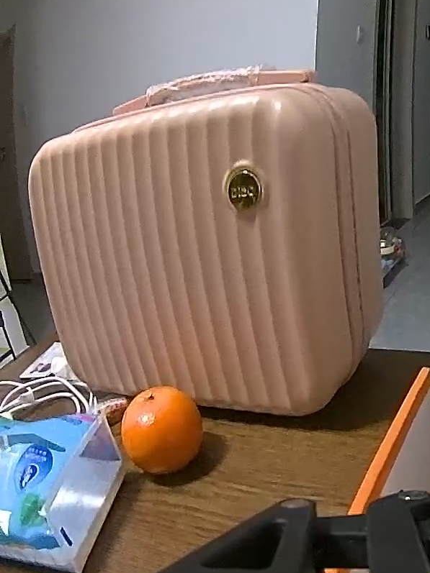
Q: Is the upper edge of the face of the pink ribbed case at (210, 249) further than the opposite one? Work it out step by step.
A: Normal (right, down, forward): x=-0.54, y=0.35, z=-0.77
Result: no
